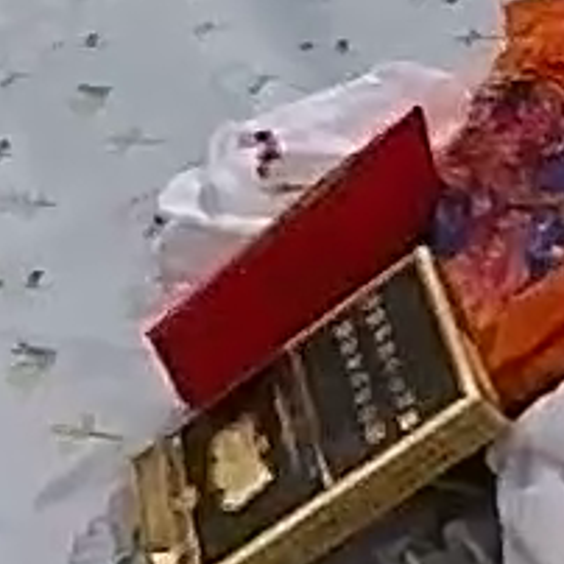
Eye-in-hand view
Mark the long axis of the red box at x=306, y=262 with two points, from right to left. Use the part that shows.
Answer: x=446, y=143 and x=168, y=385
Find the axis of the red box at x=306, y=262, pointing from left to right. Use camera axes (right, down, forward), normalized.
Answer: (0.74, -0.64, 0.21)
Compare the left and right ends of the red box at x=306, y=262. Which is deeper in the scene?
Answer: Right.
